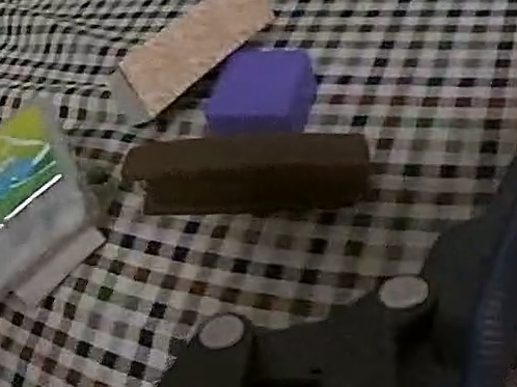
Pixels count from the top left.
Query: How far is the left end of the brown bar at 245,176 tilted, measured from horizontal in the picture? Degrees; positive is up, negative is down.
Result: -2
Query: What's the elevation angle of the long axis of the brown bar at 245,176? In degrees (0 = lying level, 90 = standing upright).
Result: 2 degrees
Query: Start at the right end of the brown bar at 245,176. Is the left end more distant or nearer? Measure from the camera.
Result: more distant
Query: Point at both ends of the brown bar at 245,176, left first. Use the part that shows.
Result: 122,178 and 371,168
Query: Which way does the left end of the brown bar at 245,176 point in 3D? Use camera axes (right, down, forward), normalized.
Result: x=-0.94, y=0.07, z=0.35
